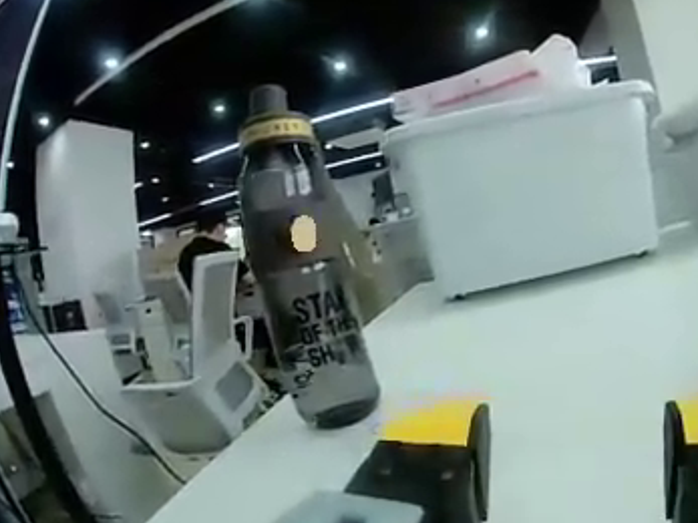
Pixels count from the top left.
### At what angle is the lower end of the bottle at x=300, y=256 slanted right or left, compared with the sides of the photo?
14° right

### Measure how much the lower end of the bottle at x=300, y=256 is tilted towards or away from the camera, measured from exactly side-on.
5° towards the camera

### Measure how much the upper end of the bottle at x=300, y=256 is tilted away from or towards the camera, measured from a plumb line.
4° away from the camera

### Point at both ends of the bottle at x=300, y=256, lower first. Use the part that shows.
x=357, y=421 and x=273, y=84

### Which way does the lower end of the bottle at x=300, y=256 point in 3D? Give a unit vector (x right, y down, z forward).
(0.26, 0.96, -0.03)

